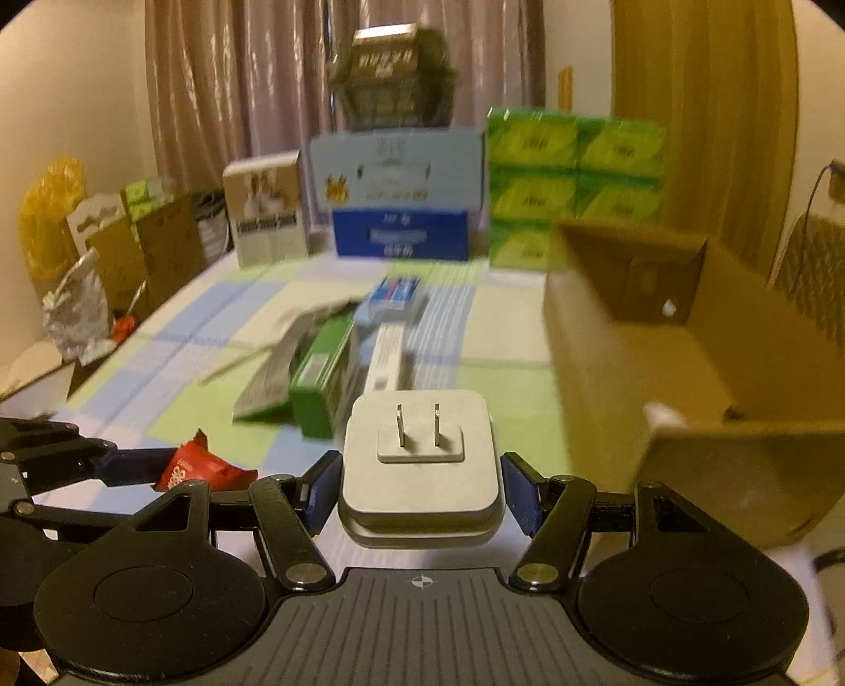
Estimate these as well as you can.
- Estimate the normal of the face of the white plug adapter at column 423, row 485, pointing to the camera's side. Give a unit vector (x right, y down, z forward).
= x=-0.04, y=-0.75, z=-0.66
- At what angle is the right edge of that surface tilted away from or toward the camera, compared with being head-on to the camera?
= 2° toward.
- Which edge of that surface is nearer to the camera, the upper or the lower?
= Lower.
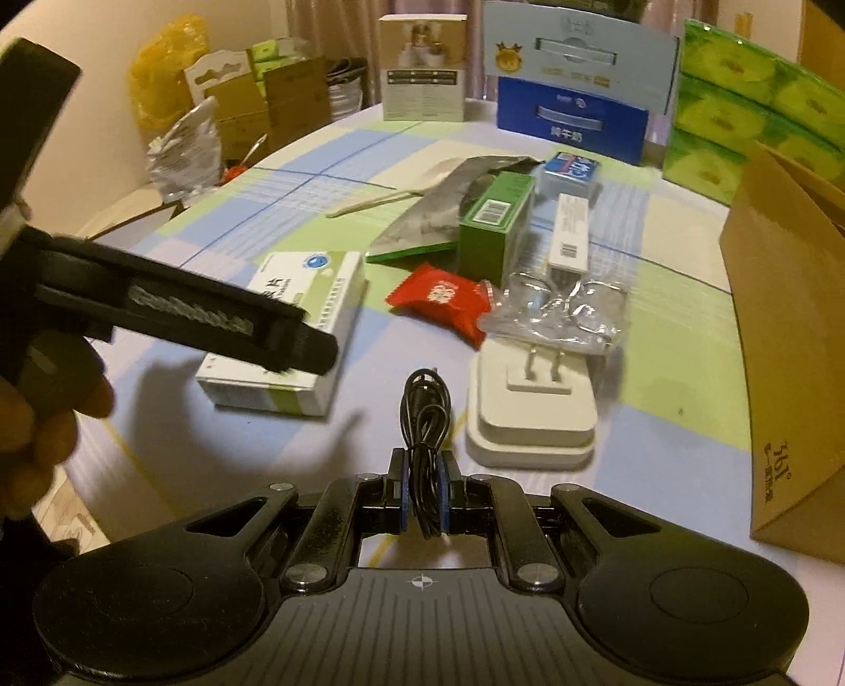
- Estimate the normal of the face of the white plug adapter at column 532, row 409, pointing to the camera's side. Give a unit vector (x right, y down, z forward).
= x=-0.07, y=-0.65, z=-0.75
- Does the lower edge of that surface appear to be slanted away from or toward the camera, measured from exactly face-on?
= Toward.
